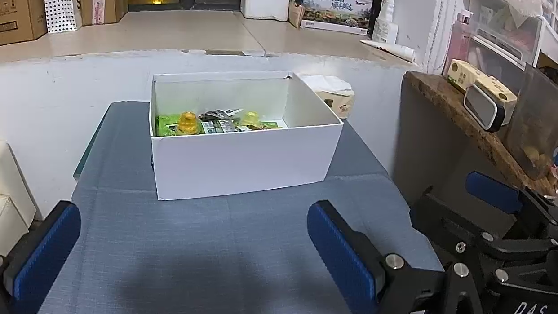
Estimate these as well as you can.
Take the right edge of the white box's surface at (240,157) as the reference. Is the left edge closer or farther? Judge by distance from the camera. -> Closer.
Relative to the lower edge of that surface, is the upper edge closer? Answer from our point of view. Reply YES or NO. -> YES
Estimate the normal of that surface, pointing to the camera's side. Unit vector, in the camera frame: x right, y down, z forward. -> x=0.35, y=0.64, z=-0.68
